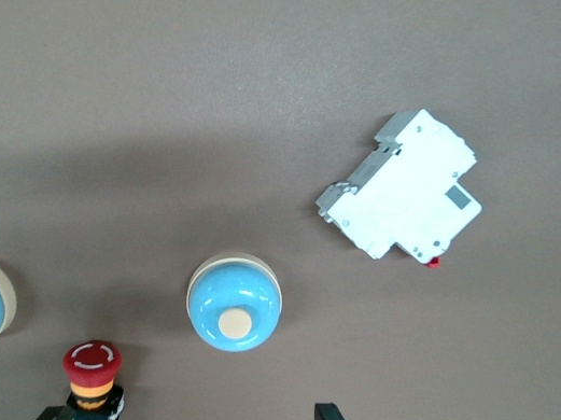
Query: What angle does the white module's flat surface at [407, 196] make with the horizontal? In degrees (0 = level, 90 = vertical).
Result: 0°
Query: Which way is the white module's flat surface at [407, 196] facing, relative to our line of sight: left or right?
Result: right
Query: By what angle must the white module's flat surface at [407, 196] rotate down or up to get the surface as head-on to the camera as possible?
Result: turn it 10° up
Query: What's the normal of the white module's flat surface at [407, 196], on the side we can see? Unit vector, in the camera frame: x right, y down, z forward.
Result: x=0.12, y=0.19, z=-0.98
